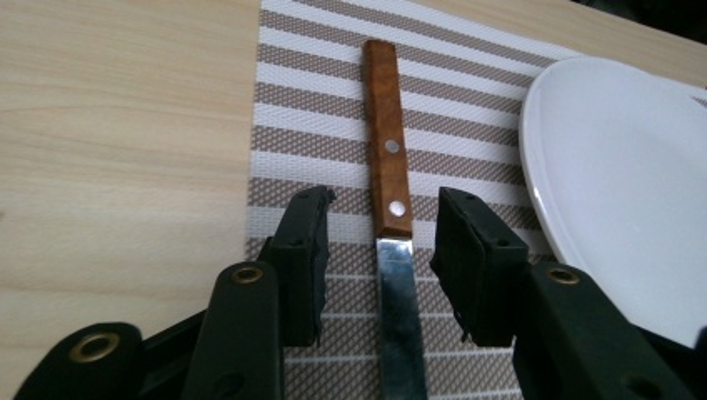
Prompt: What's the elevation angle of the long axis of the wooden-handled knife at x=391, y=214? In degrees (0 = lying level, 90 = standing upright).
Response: 3 degrees.

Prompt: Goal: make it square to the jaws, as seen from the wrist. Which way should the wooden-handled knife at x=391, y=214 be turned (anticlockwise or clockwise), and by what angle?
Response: Turn it clockwise by 2 degrees.

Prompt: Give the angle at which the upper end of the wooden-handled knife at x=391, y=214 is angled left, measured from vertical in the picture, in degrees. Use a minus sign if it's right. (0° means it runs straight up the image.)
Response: 4

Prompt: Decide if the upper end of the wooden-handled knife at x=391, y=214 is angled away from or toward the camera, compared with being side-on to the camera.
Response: Away.

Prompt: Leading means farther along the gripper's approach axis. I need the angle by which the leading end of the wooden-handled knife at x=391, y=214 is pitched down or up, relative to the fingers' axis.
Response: Up by 48 degrees.

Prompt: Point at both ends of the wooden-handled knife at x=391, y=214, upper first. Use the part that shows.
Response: x=377, y=39 and x=405, y=398

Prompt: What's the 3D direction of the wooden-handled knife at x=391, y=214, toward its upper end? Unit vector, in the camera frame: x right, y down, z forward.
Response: x=-0.03, y=-0.91, z=0.42

